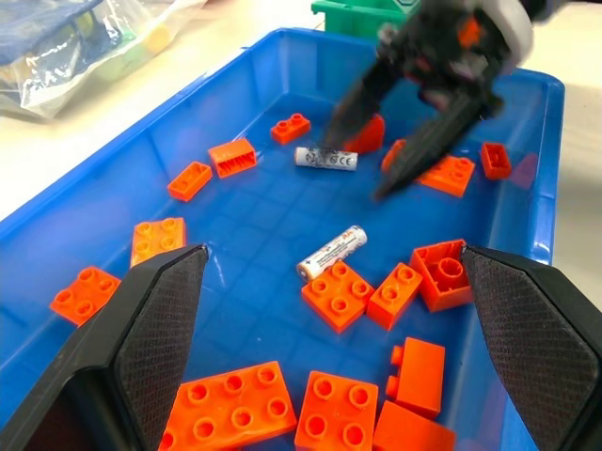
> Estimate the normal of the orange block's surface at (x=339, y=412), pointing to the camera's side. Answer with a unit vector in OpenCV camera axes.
[-0.09, -0.68, -0.72]
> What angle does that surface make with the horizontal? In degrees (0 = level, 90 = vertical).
3 degrees
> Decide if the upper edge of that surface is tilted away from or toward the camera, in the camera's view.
away
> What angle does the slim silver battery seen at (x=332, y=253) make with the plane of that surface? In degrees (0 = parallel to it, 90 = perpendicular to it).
5 degrees
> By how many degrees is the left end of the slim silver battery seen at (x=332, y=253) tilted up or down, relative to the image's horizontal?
36 degrees down
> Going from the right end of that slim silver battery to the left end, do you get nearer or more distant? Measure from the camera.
nearer
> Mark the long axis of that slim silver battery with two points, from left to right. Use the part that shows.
(x=300, y=276) and (x=363, y=230)
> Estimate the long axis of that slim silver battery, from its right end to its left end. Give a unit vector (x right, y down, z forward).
[-0.74, 0.47, -0.47]
